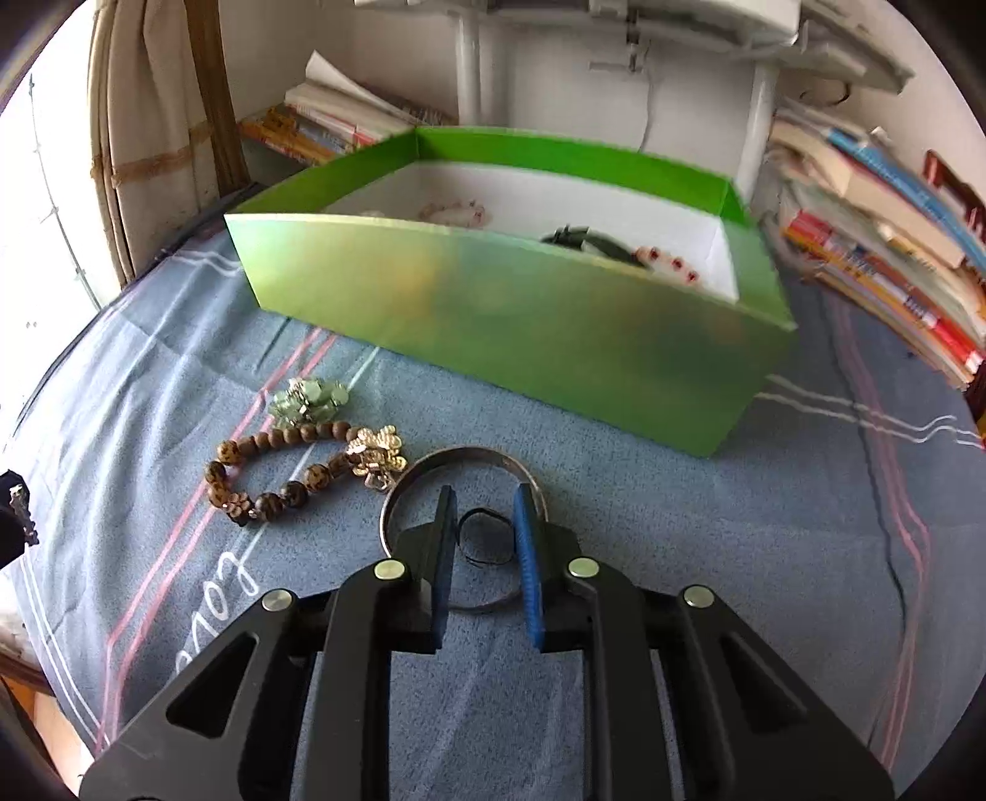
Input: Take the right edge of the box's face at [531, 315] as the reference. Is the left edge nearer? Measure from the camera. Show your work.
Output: Normal (right, down, forward): (-0.42, 0.70, -0.57)
Result: nope
